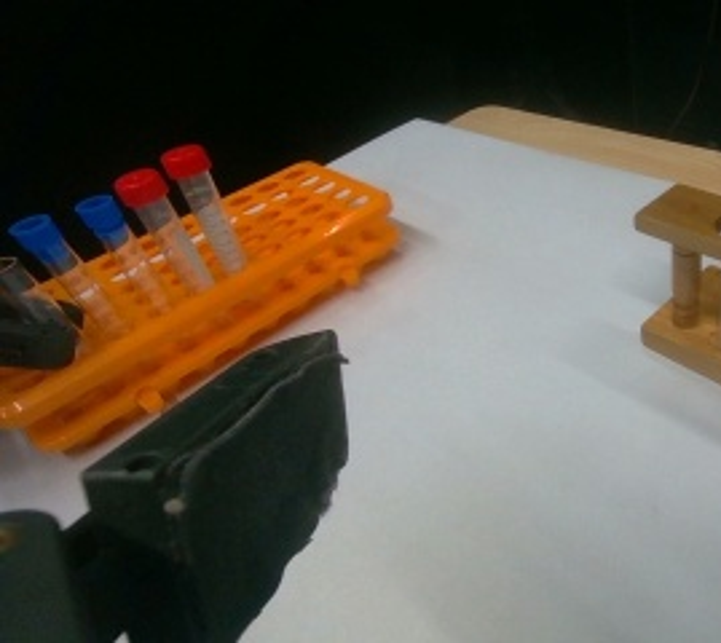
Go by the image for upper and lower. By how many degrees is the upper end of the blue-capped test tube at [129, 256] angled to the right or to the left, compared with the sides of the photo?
Left by 34 degrees.
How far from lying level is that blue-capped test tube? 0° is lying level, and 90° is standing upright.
75 degrees.
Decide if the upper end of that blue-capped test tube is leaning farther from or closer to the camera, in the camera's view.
Closer.
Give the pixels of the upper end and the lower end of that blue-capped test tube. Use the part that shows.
[90, 198] and [164, 309]
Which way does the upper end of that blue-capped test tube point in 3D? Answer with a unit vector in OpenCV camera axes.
x=-0.18, y=-0.65, z=-0.74
